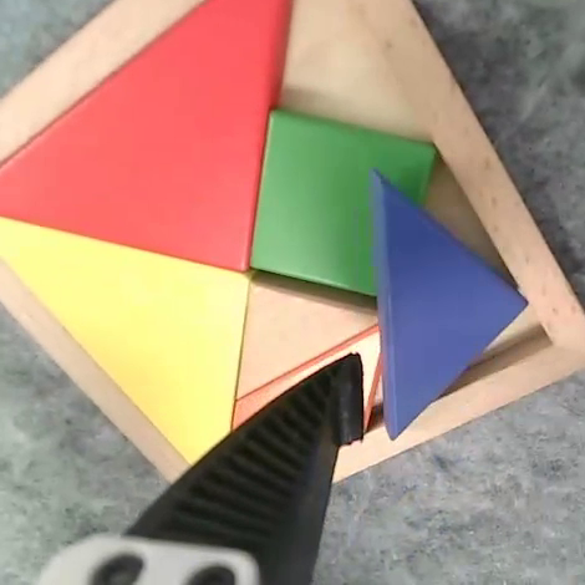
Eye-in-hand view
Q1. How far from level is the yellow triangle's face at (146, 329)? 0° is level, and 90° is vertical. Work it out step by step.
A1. Normal (right, down, forward): x=-0.28, y=0.45, z=-0.84
Up: x=-0.27, y=0.45, z=-0.85
Result: 1°

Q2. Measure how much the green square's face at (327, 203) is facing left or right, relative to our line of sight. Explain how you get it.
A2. Normal (right, down, forward): x=-0.28, y=0.41, z=-0.87
Result: 14° left

